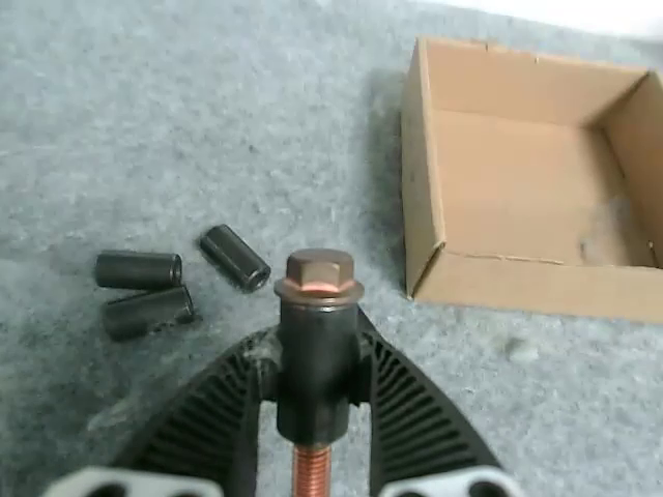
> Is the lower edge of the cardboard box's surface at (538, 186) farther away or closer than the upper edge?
Closer.
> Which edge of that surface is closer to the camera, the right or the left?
The left edge.
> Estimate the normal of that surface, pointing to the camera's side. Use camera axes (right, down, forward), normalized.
x=0.10, y=-0.56, z=-0.82
